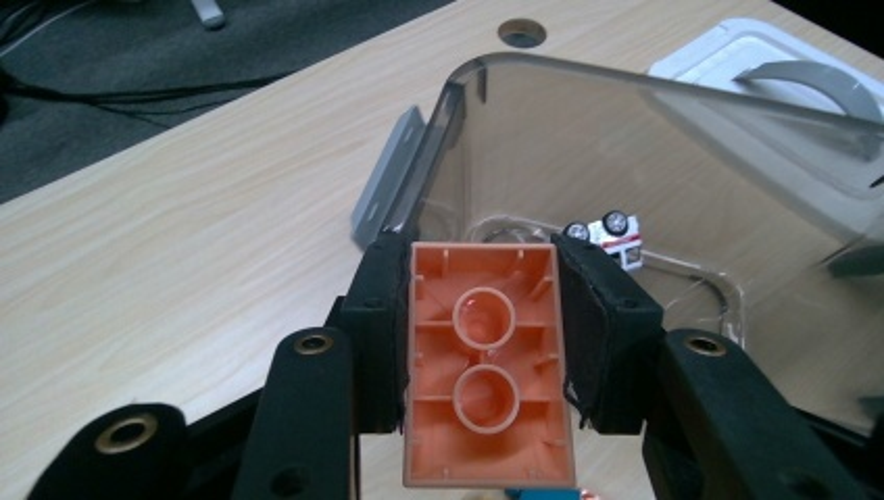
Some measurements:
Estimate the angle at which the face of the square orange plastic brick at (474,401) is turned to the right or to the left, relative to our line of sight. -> Right by 8 deg
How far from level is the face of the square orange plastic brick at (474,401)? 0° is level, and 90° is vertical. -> 8 deg
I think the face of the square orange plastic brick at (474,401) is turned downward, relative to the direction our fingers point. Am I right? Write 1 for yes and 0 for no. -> 0
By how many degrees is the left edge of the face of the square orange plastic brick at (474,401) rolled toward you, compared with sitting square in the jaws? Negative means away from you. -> 4
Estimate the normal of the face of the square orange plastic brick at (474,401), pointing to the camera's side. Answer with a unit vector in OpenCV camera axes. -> [0.07, -0.40, -0.92]
